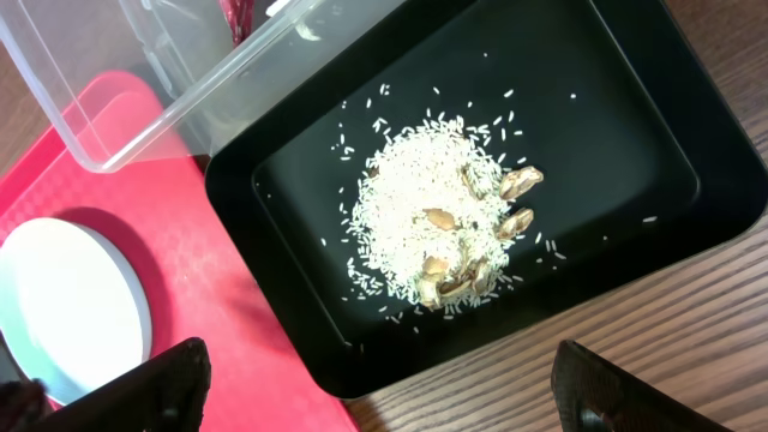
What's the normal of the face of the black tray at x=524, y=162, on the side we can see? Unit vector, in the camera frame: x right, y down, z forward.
(-0.27, 0.14, -0.95)
